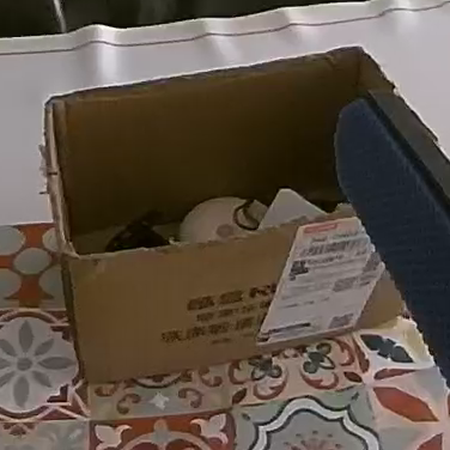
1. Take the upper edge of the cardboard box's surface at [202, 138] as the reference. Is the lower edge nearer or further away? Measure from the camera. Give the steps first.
Normal (right, down, forward): x=0.24, y=0.73, z=-0.64
Result: Further away.
